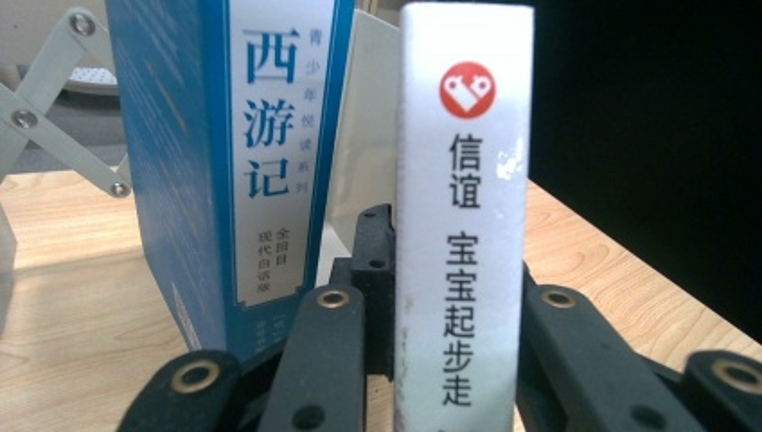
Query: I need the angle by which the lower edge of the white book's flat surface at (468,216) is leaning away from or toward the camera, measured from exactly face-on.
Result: Away by 10°
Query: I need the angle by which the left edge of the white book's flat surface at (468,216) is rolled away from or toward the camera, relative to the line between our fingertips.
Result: Away by 3°
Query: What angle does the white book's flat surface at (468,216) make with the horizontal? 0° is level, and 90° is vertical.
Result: 65°
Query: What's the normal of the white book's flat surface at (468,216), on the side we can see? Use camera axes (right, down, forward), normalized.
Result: x=-0.05, y=0.17, z=-0.98
